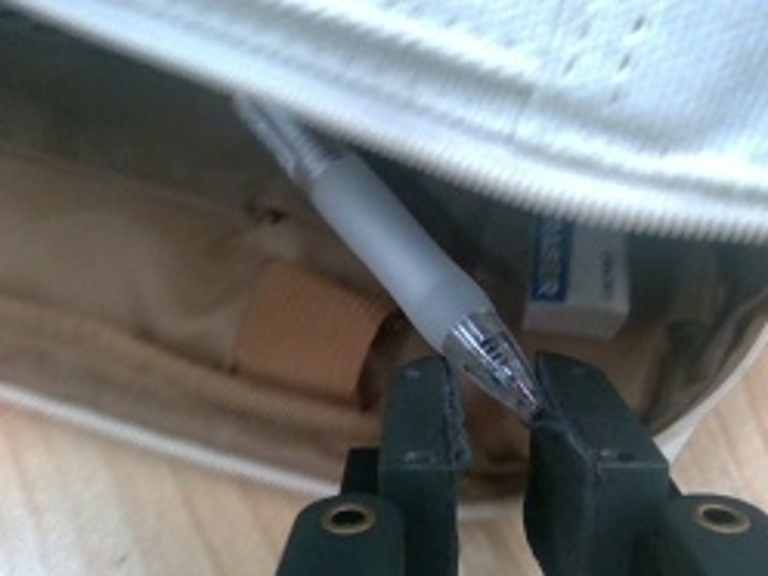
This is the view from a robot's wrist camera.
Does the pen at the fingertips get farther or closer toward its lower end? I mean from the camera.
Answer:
Closer.
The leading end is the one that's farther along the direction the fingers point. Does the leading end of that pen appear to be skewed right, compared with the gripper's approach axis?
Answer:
No.
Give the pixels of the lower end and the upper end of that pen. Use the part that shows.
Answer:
(542, 409) and (246, 90)
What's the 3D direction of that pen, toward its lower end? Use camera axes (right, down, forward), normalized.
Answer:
x=0.57, y=0.64, z=-0.51
